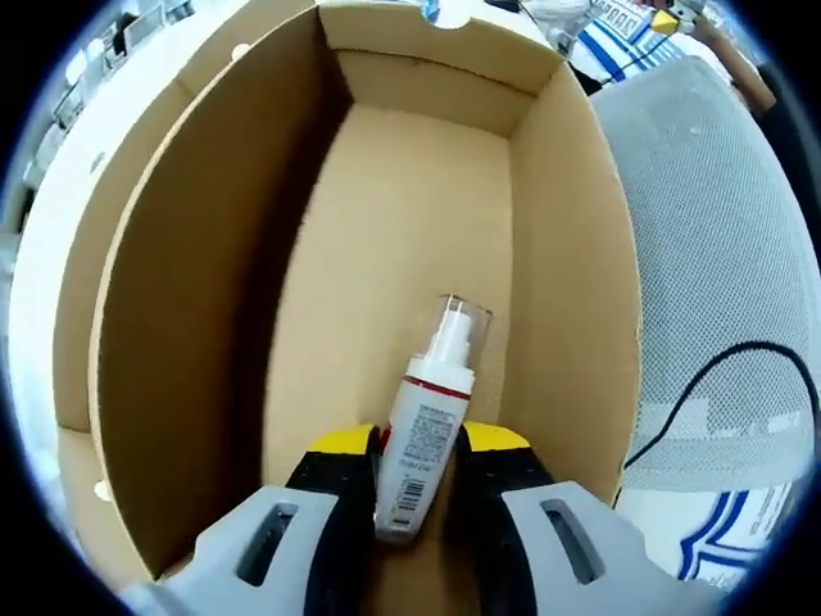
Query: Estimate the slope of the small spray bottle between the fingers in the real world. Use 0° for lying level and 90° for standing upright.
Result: 6°
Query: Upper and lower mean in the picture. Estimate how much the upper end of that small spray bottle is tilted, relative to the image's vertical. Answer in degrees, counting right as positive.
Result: 19
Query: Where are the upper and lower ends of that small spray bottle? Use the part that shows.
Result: (466, 299) and (383, 540)
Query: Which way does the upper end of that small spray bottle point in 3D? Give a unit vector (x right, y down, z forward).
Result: [0.33, -0.89, 0.31]
